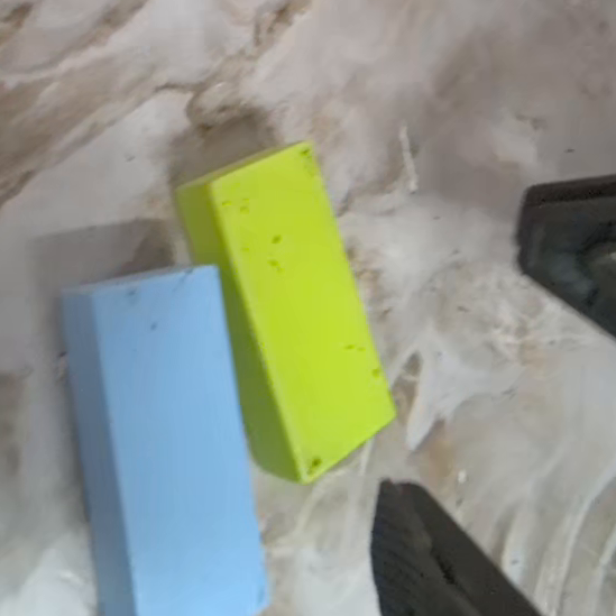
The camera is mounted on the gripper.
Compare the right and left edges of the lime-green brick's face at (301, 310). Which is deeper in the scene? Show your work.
Normal (right, down, forward): (0.66, 0.01, -0.75)
Result: right
